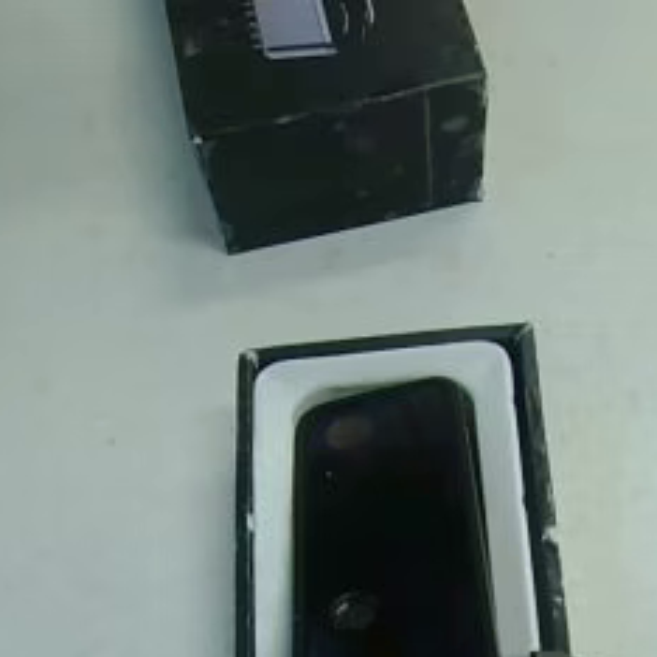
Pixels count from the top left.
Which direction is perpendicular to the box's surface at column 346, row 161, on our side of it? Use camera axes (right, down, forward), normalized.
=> [0.16, 0.68, -0.71]
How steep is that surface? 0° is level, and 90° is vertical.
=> 86 degrees.
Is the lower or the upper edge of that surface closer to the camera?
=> The upper edge.
